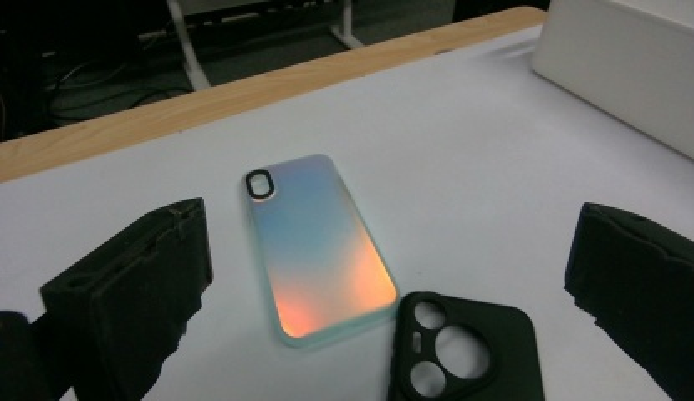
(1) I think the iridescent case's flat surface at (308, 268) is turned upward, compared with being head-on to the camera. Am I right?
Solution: yes
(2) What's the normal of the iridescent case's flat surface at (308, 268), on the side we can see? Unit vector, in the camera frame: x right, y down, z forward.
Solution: [0.01, -0.64, -0.77]
